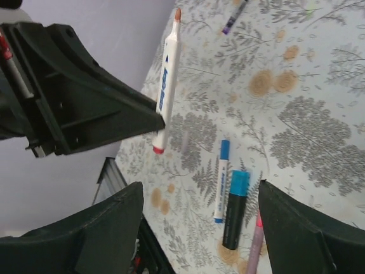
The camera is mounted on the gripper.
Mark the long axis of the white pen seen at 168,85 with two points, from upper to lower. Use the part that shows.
176,8 and 161,154
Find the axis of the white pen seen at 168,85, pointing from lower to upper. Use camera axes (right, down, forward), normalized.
x=0.13, y=-0.95, z=-0.30
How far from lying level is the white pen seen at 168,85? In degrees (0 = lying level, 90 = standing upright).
16 degrees
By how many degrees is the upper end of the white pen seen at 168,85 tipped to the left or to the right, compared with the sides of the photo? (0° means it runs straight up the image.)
to the right by 6 degrees
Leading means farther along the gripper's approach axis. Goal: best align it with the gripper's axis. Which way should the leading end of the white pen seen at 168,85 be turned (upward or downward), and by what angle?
turn it downward by 61 degrees
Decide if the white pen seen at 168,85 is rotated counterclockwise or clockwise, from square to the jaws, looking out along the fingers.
clockwise
